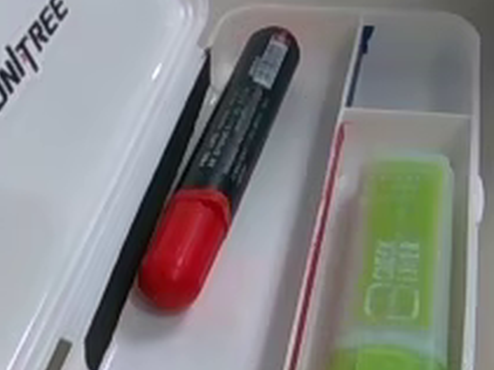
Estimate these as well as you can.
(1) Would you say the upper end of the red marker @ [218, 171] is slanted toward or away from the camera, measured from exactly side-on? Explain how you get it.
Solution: Ends: upper [281, 29]; lower [158, 308]
Axis, lower to upper (right, down, forward): x=0.25, y=-0.62, z=0.75
Result: away
